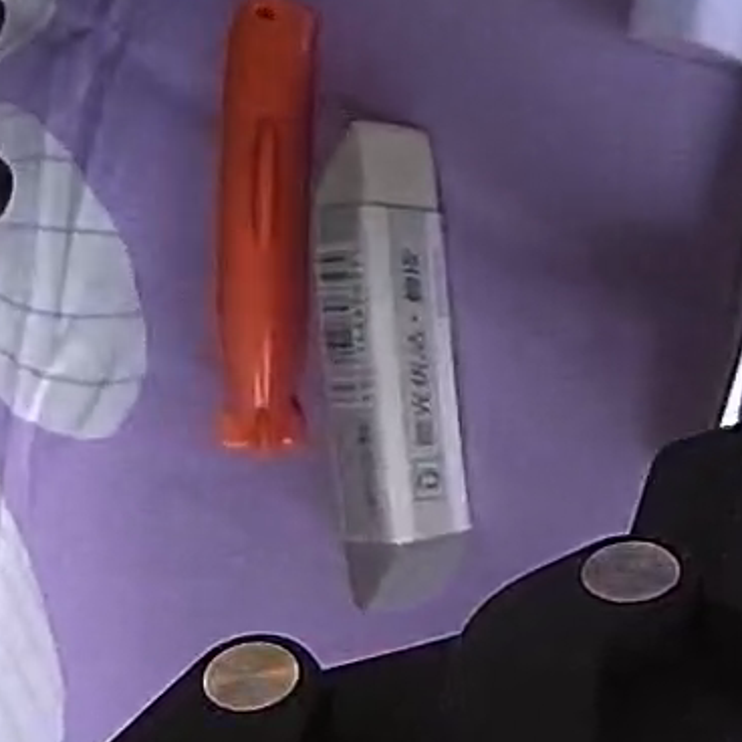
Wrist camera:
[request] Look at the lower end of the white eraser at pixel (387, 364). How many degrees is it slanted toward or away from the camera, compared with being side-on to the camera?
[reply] away from the camera by 1°
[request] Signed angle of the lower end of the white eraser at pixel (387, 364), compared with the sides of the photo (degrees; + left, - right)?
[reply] -6
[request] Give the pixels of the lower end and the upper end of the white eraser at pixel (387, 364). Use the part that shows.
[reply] (418, 605) and (370, 121)
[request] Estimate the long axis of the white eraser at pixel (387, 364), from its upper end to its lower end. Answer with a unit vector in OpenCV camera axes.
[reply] [0.08, 1.00, 0.02]
